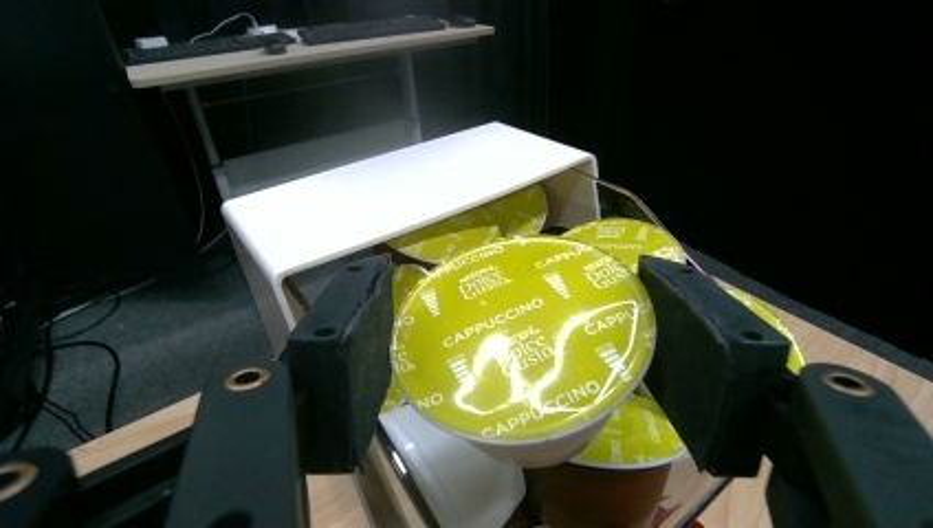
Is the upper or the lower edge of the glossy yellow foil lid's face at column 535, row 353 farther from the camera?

Upper

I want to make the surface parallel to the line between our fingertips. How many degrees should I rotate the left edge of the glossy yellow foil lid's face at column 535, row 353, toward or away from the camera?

Turn it 11° toward the camera

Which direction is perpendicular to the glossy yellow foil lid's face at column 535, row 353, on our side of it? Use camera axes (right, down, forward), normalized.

x=-0.19, y=-0.66, z=-0.72

